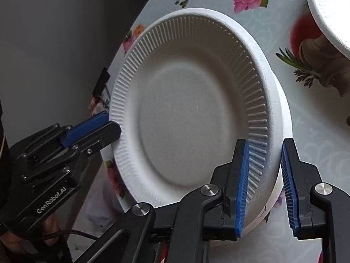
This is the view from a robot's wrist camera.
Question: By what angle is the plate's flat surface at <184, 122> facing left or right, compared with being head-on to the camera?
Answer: 42° left.

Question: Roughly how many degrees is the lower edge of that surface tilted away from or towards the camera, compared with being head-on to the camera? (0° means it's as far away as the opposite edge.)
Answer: 2° away.

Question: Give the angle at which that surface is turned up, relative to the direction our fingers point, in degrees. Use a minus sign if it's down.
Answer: 22

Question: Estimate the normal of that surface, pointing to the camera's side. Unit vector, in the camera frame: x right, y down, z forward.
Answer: (-0.70, 0.05, -0.71)

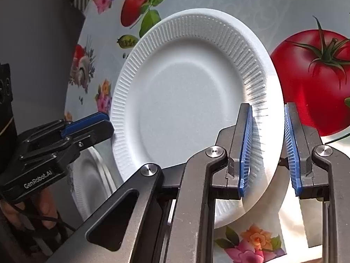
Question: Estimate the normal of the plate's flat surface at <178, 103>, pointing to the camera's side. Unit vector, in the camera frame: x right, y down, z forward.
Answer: (-0.70, 0.01, -0.72)

